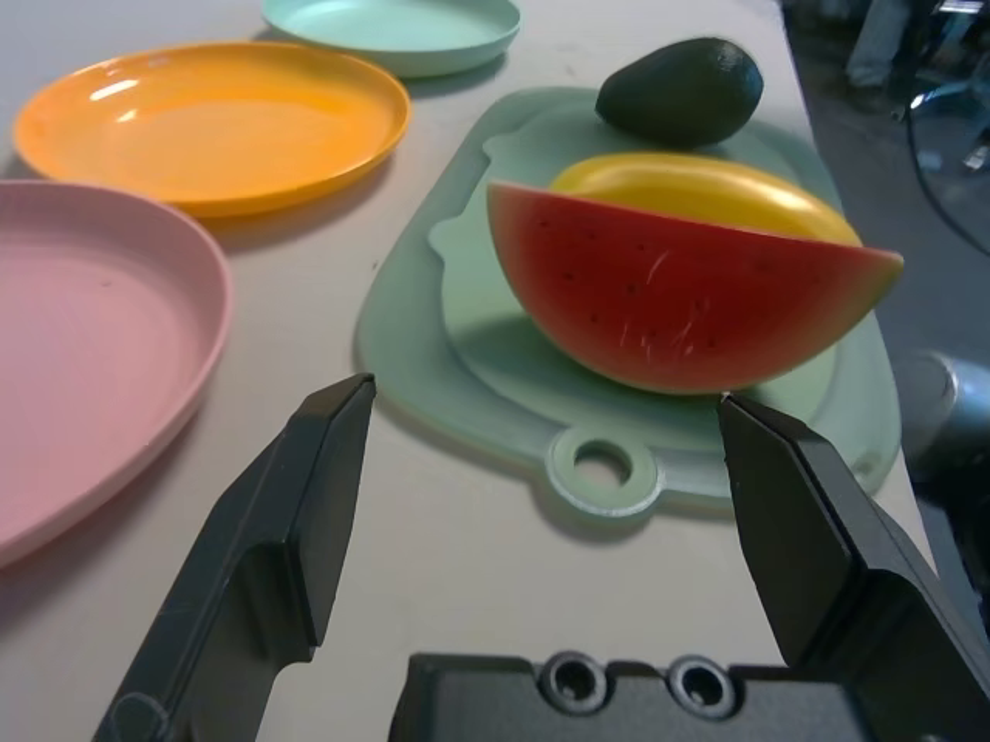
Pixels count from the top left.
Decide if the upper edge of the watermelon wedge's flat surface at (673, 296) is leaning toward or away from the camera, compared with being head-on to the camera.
toward the camera

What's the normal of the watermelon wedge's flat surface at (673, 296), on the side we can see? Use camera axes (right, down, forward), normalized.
(-0.29, 0.37, -0.88)

